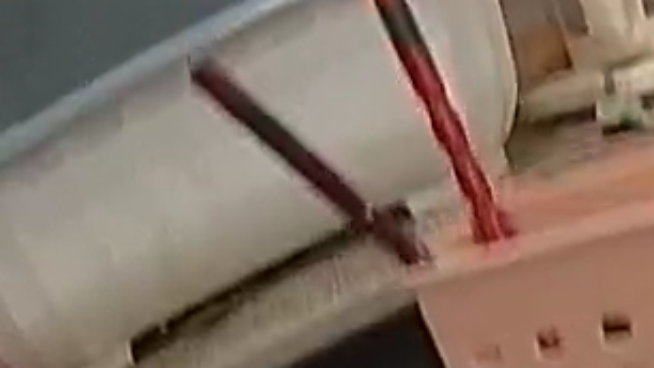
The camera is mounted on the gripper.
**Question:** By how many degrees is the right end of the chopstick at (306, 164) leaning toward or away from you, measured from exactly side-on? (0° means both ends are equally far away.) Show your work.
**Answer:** Ends: right (421, 265); left (193, 65)
Axis, left to right (right, down, forward): (0.74, 0.66, 0.09)
Result: 4° away

